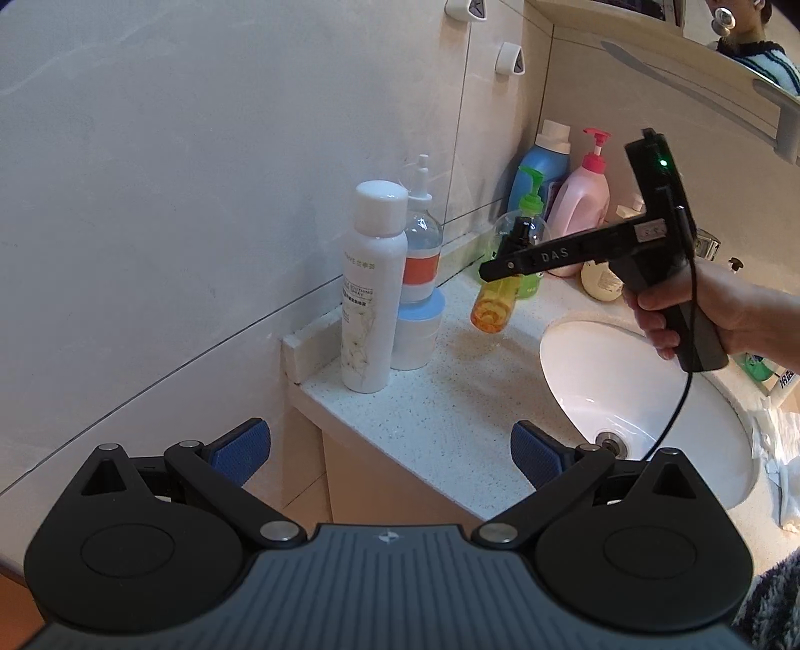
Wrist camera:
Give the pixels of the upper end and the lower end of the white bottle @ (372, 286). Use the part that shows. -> (384, 180) and (362, 392)
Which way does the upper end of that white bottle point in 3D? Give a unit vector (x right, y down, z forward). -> (0.13, -0.80, -0.59)
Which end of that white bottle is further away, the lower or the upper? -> lower
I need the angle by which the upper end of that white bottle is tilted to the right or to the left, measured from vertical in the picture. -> right by 6°
